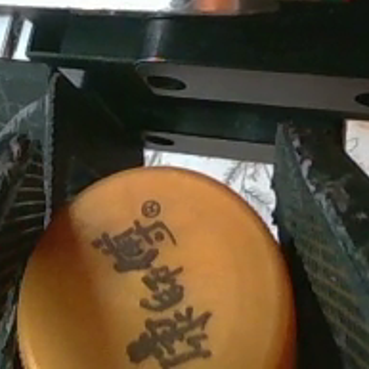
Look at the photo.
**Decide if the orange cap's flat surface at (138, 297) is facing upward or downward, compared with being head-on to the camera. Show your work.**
Normal (right, down, forward): [-0.13, -0.44, -0.89]
Result: up

